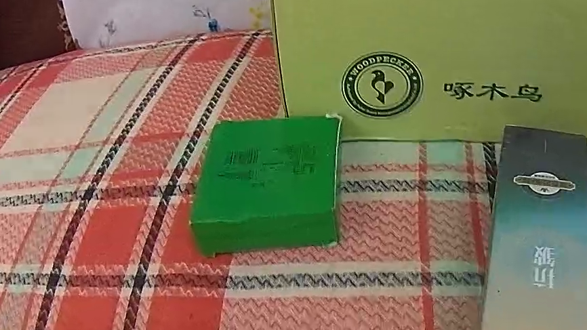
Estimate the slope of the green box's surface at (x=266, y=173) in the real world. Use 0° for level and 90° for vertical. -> 1°
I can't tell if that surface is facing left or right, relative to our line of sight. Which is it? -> left
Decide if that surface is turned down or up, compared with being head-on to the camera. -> up
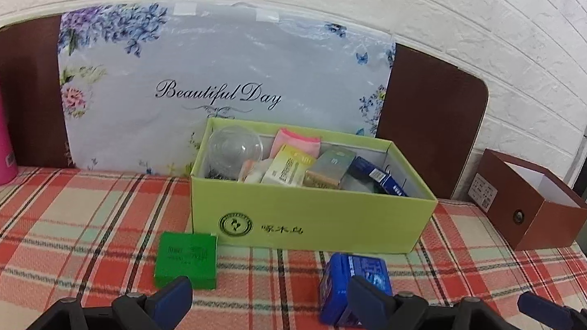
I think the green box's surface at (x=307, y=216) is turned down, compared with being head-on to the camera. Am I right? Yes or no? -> yes
